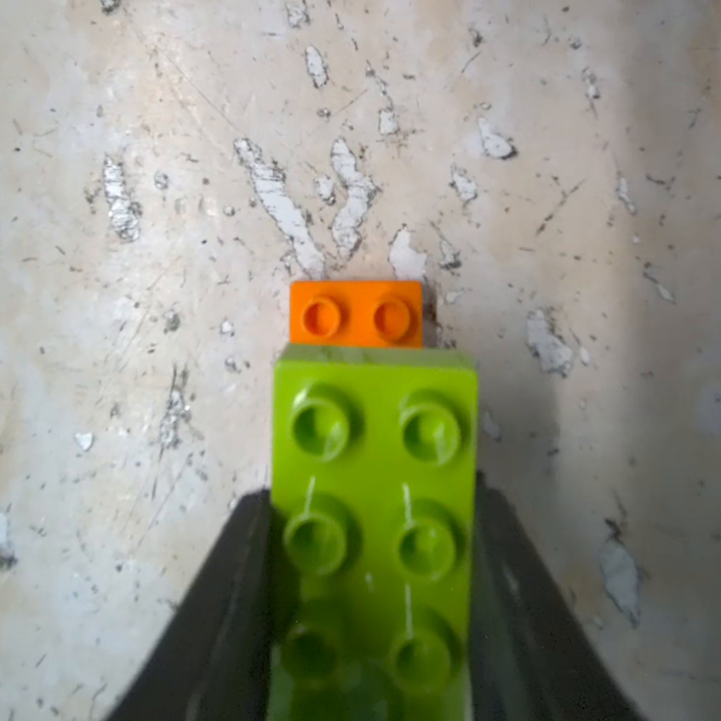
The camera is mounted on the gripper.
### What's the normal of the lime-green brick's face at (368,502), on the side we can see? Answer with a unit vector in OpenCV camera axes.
[-0.06, 0.16, -0.99]

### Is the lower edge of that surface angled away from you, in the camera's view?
Yes

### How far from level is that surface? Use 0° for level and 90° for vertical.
3 degrees

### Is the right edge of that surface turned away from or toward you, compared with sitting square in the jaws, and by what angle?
Toward by 4 degrees

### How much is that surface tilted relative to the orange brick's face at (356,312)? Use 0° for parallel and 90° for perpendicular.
2 degrees

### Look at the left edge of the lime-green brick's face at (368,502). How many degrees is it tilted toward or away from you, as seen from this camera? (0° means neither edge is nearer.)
Away by 3 degrees

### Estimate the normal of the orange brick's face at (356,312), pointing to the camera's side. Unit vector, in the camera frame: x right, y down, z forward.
[-0.06, 0.13, -0.99]

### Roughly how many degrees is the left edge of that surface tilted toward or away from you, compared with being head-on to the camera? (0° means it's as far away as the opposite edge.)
Away by 4 degrees

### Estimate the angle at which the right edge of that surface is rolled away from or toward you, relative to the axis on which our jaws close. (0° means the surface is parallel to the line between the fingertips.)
Toward by 4 degrees

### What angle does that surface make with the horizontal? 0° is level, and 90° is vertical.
3 degrees

